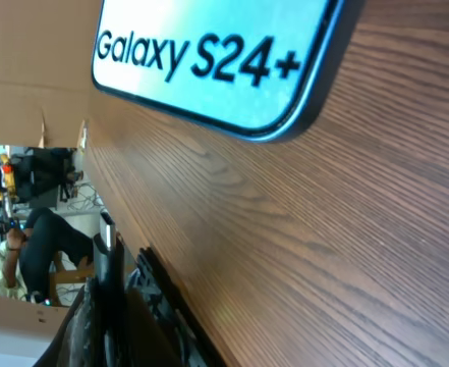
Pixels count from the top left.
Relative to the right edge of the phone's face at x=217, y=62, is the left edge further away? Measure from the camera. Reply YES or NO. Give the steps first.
Normal (right, down, forward): (-0.57, -0.04, -0.82)
Result: YES

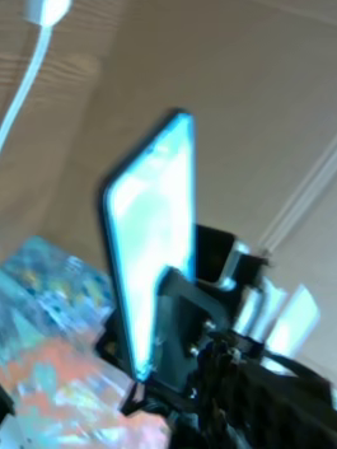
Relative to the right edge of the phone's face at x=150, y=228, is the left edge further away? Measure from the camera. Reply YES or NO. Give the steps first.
Normal (right, down, forward): (0.89, 0.27, -0.36)
Result: NO

